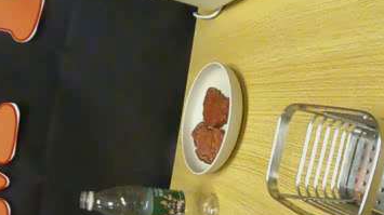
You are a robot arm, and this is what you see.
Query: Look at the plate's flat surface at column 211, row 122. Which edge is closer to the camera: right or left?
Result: Right.
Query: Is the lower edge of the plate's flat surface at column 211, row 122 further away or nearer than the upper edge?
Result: Nearer.
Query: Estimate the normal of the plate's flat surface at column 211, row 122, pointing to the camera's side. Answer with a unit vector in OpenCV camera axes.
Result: (-0.91, -0.18, -0.37)
